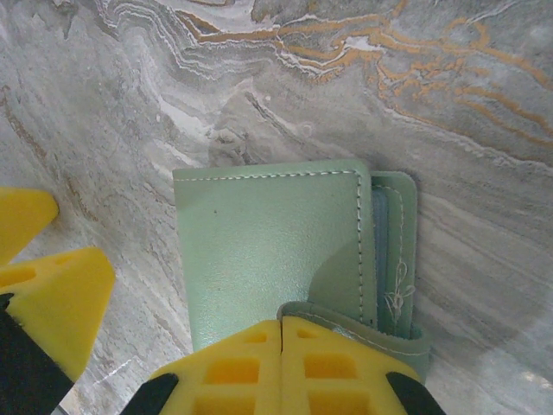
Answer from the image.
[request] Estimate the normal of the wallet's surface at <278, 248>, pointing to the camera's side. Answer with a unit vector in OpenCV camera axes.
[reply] [-0.46, 0.16, -0.88]
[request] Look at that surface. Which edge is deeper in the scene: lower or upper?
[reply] lower
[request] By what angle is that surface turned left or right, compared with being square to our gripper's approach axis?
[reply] left by 28°
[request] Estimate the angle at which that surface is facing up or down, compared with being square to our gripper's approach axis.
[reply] up by 16°
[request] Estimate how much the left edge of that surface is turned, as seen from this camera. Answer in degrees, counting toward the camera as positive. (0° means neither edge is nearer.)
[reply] -28
